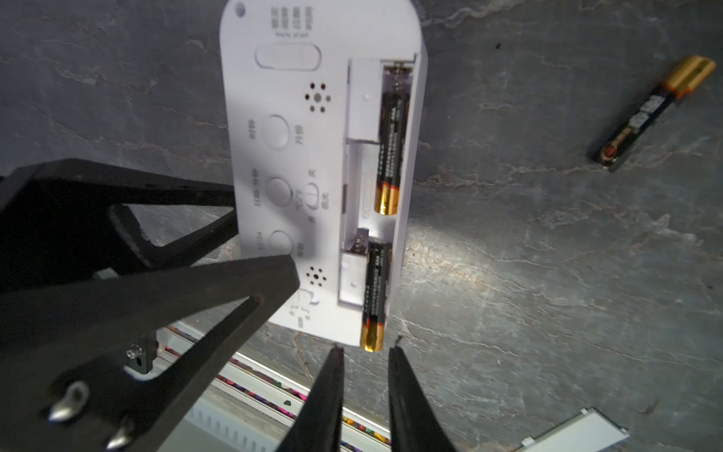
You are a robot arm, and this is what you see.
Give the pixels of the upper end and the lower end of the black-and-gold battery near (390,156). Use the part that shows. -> (396,90) and (385,215)
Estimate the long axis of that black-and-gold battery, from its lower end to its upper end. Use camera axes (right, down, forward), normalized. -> x=0.06, y=-0.94, z=-0.33
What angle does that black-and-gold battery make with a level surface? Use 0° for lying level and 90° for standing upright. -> 2°
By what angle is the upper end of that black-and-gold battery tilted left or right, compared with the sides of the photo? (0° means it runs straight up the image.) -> Right by 5°
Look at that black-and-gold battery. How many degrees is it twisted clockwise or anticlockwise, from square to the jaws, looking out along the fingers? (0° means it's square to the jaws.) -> Clockwise by 3°
